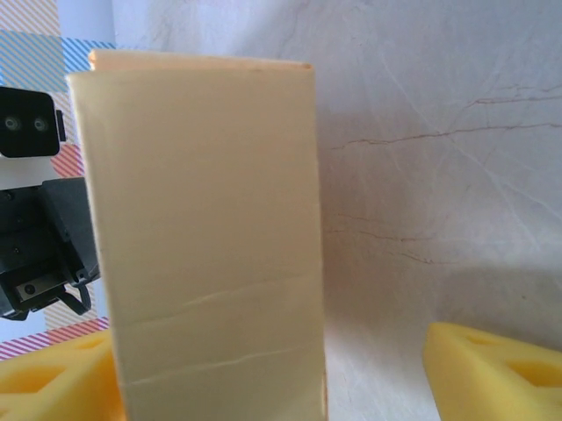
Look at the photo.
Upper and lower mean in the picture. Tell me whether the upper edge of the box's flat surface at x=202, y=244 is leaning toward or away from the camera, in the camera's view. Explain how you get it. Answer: Normal (right, down, forward): x=0.28, y=0.16, z=-0.95
Result: toward
